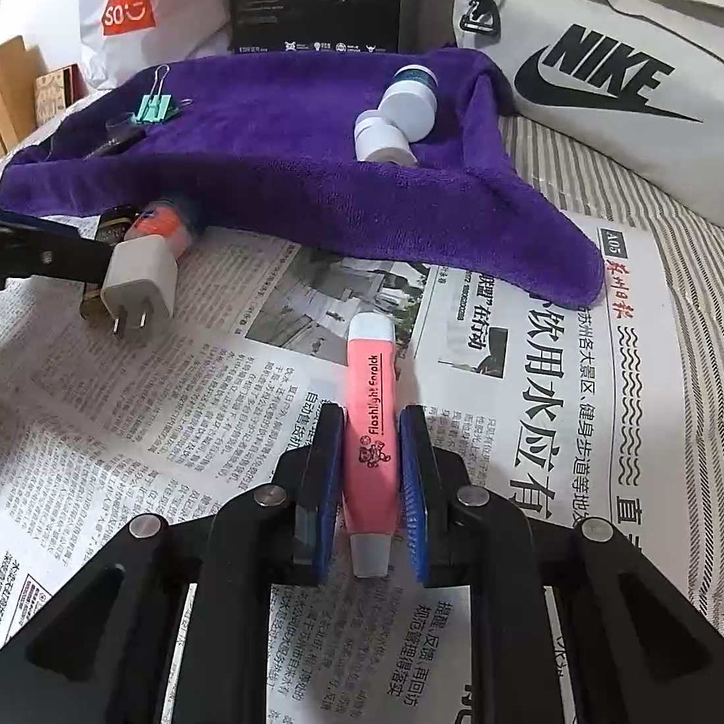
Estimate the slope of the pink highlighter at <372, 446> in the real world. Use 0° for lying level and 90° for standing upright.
3 degrees

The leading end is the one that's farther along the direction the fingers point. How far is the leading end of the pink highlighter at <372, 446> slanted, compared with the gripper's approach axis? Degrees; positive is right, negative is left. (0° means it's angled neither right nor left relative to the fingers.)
1

